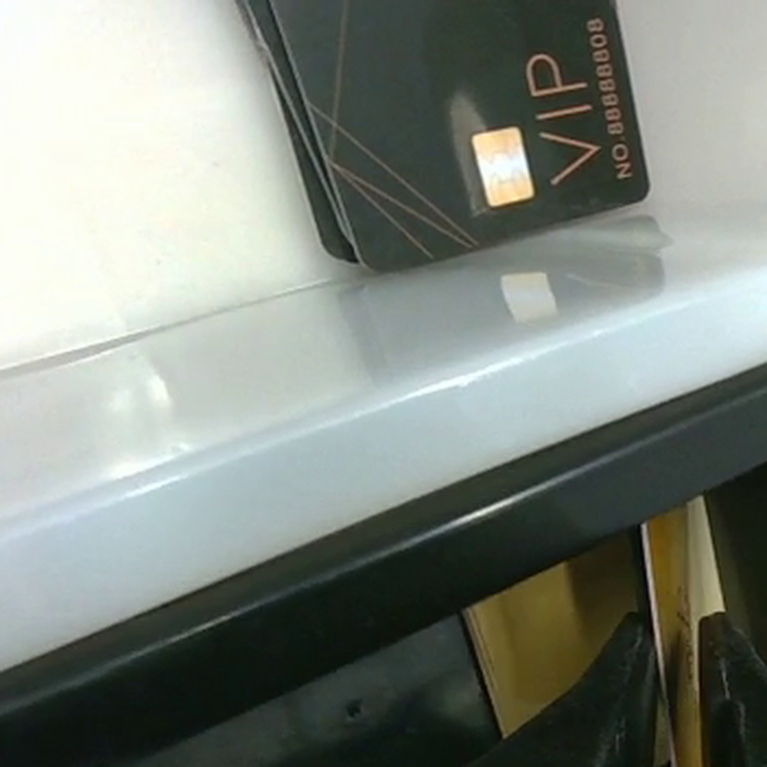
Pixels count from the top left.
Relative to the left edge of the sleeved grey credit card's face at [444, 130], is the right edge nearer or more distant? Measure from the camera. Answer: more distant
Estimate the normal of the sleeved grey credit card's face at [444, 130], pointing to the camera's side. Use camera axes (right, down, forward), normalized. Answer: x=0.20, y=0.13, z=-0.97
